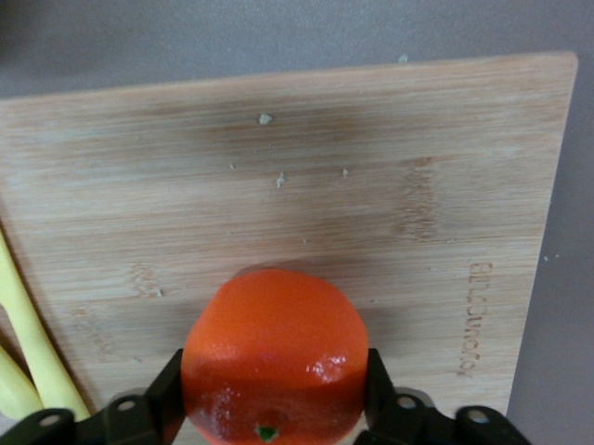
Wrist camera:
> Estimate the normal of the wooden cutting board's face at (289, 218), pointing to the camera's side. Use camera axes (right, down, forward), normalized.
x=0.00, y=0.38, z=-0.92
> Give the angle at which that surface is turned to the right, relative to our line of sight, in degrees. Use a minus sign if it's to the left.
-1
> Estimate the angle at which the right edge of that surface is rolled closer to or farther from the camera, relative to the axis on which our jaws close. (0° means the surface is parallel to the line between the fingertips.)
0°
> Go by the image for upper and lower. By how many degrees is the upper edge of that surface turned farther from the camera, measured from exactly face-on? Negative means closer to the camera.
-22
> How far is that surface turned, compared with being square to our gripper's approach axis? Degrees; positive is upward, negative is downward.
-18
